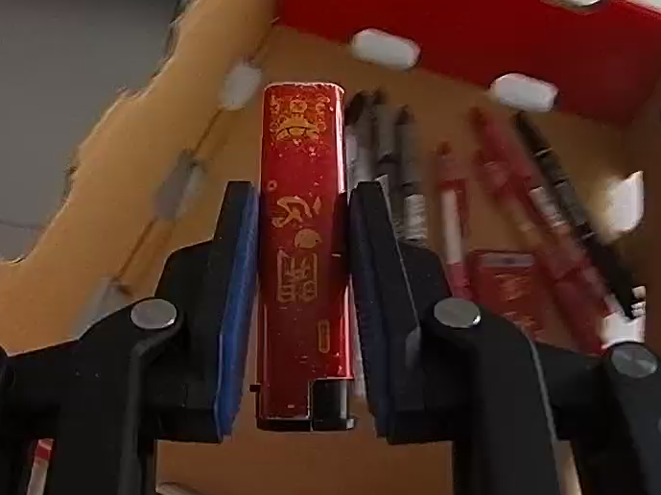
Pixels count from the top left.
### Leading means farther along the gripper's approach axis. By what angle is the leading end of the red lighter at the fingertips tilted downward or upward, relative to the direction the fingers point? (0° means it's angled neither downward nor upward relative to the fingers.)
43° up

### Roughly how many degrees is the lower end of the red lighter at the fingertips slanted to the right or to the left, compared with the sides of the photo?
0°

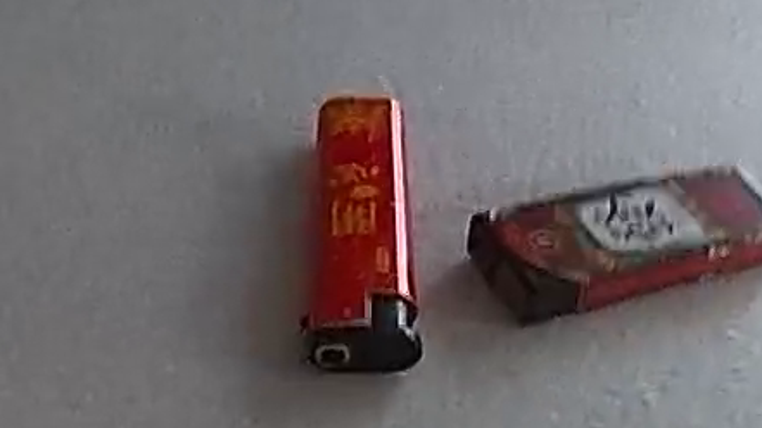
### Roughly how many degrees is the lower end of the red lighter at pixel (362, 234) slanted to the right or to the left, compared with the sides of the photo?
1° right

